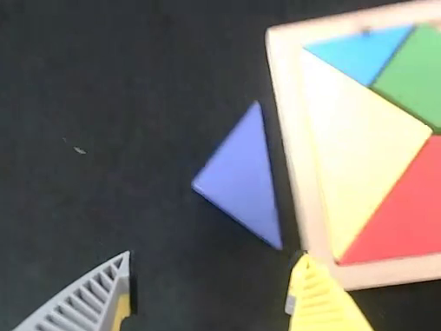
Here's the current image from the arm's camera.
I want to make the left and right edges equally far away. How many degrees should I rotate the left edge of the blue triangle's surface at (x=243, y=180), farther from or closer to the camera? Turn it 7° farther from the camera
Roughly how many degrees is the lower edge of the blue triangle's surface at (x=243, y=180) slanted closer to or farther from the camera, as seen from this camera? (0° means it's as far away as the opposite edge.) 11° closer
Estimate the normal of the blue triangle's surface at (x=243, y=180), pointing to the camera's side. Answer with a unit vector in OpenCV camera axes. x=0.07, y=-0.22, z=-0.97
